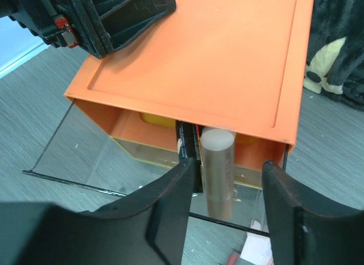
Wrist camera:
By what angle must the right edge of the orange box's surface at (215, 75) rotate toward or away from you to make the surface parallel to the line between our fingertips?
0 degrees
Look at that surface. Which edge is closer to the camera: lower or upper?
Lower
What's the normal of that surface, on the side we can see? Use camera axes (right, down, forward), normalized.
[-0.17, -0.45, -0.88]
